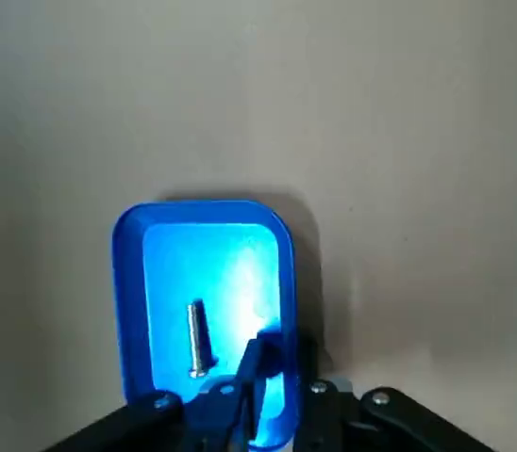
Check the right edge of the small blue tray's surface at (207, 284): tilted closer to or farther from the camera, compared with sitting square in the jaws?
Closer to the camera.
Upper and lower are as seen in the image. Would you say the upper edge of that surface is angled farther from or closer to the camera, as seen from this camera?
Closer to the camera.
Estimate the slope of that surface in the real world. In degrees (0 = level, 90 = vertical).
5°.
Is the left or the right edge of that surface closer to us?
The right edge.
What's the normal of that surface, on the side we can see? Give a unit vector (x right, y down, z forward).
(-0.34, 0.08, -0.94)
